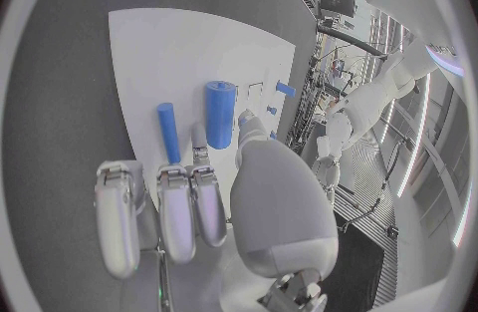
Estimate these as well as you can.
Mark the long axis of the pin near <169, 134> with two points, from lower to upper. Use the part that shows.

<176, 164> and <163, 103>

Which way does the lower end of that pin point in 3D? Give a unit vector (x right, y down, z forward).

x=-0.09, y=0.75, z=0.66

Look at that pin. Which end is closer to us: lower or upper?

upper

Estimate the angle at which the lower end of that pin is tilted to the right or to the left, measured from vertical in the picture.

right by 11°

